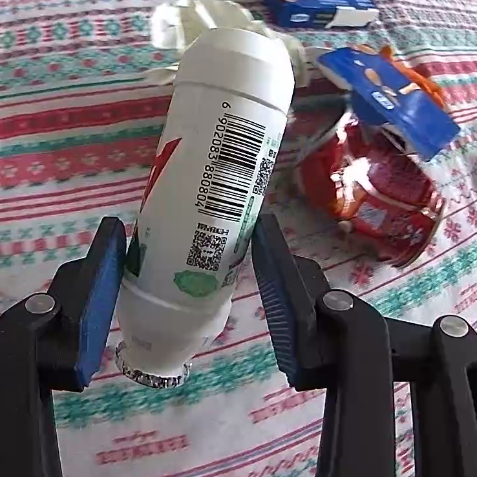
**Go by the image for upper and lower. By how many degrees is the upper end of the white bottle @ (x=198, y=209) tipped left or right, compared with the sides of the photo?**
17 degrees right

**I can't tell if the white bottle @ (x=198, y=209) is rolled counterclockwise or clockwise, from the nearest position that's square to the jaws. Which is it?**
clockwise

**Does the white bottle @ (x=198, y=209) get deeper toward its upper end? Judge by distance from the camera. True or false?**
false

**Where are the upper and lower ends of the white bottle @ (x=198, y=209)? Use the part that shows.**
(x=251, y=31) and (x=142, y=383)

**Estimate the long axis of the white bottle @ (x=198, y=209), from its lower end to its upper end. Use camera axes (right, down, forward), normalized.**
x=0.30, y=-0.93, z=-0.22

